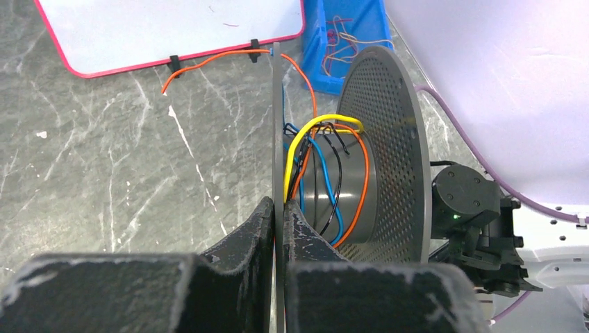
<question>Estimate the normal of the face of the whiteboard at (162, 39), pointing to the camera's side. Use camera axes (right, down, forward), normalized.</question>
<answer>x=0.50, y=0.35, z=-0.79</answer>
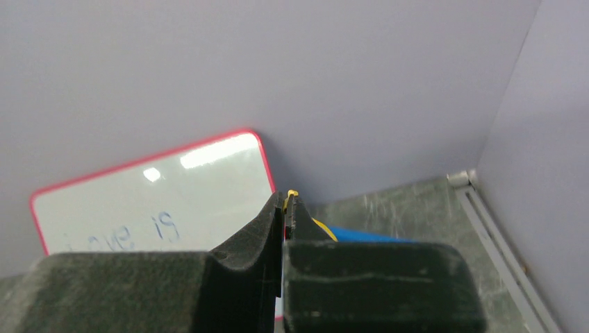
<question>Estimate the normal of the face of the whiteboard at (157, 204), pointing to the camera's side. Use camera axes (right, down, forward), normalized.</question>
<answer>x=-0.12, y=0.11, z=-0.99</answer>
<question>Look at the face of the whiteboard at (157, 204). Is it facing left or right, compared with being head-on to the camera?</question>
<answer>Left</answer>
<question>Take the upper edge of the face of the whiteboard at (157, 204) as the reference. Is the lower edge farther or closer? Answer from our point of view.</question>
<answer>Farther</answer>
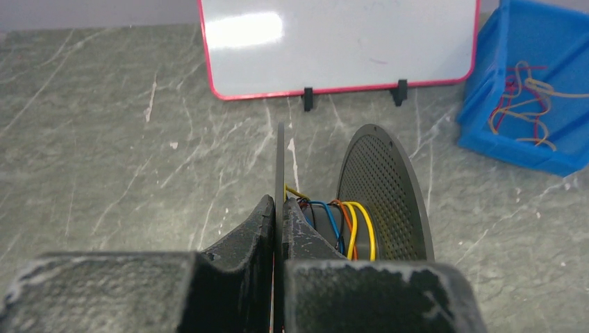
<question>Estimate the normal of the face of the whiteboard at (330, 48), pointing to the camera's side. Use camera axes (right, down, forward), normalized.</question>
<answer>x=0.04, y=0.28, z=-0.96</answer>
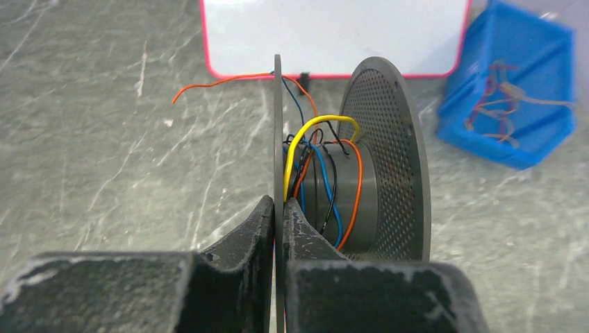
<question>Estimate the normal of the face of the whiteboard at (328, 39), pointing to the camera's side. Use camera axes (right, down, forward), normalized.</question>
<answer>x=0.13, y=0.40, z=-0.91</answer>
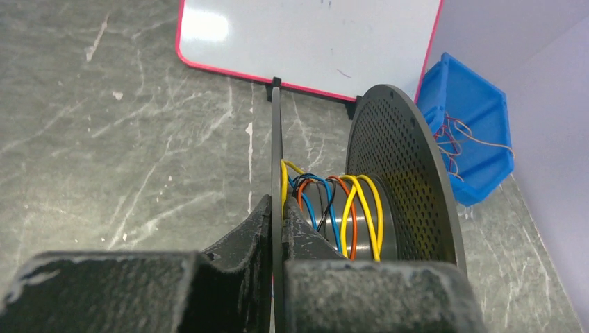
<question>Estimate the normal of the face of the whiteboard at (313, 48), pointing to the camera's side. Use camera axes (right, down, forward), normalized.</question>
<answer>x=0.27, y=0.24, z=-0.93</answer>
